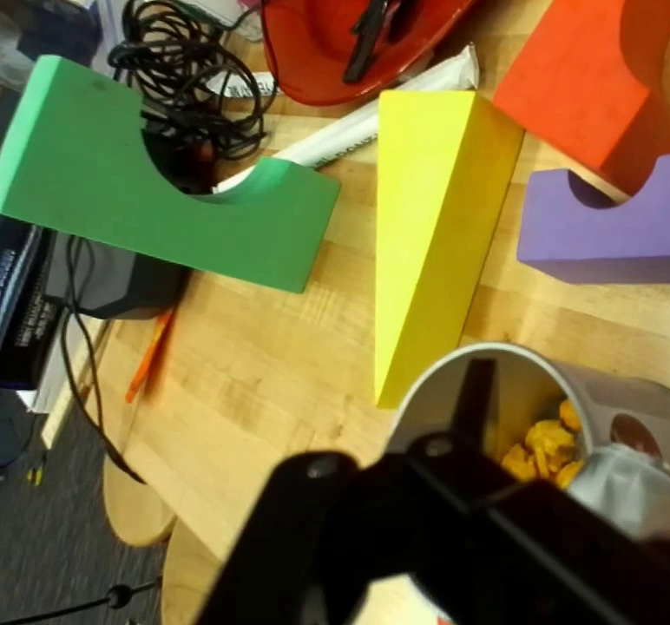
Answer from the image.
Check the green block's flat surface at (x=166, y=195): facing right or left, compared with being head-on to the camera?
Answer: right
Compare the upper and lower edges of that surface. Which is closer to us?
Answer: upper
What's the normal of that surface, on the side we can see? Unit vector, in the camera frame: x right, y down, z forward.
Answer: [0.53, 0.26, -0.81]
